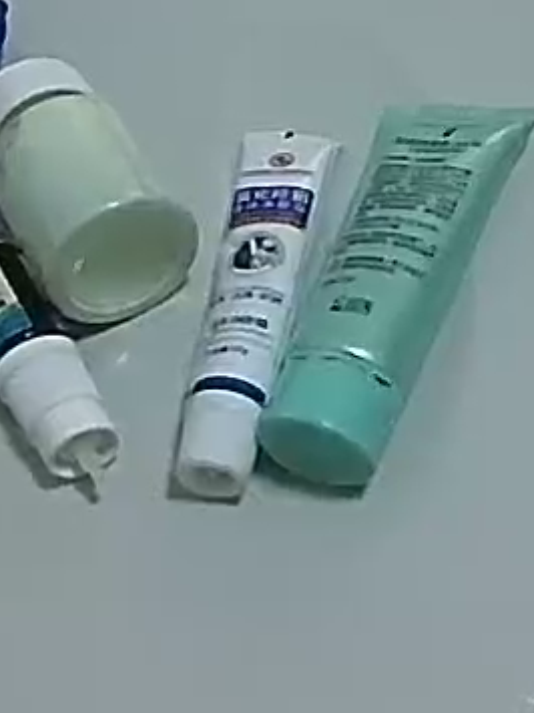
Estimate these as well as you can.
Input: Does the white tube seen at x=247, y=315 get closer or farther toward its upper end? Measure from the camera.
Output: farther
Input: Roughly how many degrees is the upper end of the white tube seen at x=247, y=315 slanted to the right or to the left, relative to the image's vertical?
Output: right by 14 degrees
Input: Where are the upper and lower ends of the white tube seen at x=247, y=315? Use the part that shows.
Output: x=293, y=131 and x=202, y=497
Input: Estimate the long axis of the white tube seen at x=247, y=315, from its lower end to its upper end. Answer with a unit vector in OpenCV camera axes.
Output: [0.17, -0.77, 0.62]
